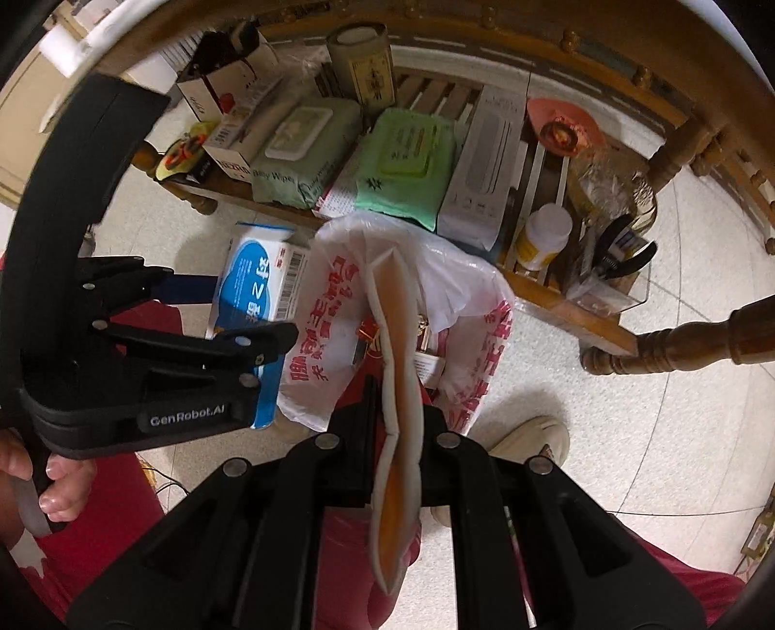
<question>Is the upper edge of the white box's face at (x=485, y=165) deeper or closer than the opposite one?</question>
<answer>Deeper</answer>
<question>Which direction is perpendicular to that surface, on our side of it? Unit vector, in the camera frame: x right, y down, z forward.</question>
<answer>(-0.13, -0.17, -0.98)</answer>
